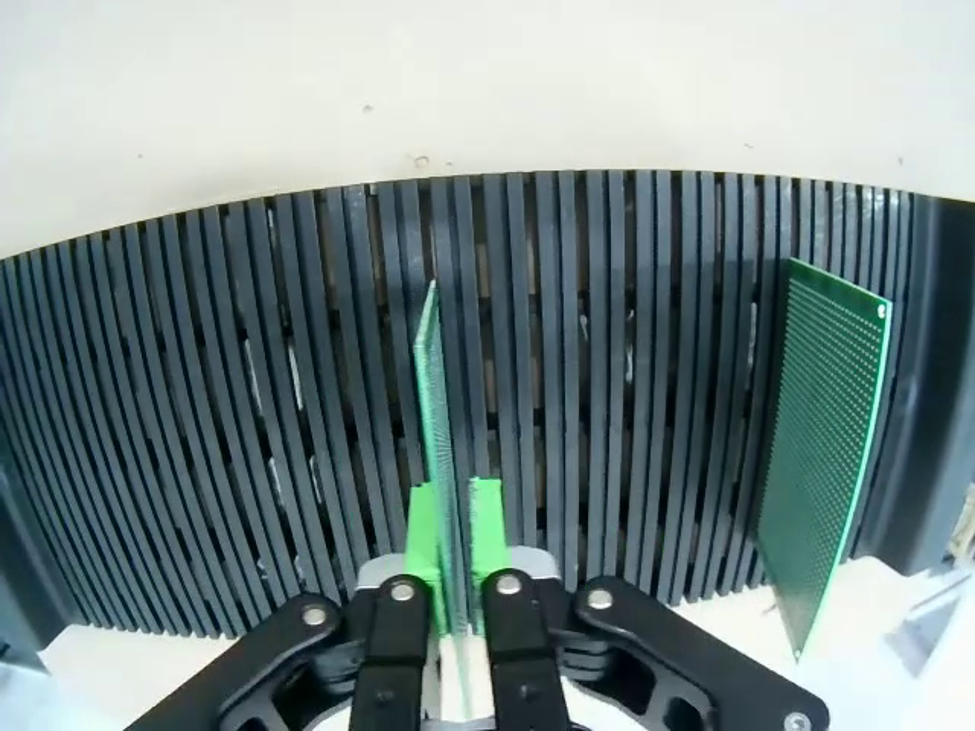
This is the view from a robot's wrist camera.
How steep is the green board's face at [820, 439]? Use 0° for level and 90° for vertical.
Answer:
76°
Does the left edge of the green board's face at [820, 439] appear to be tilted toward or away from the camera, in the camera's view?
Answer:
away from the camera
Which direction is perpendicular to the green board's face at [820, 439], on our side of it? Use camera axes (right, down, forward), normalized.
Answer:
(-0.98, 0.01, 0.18)
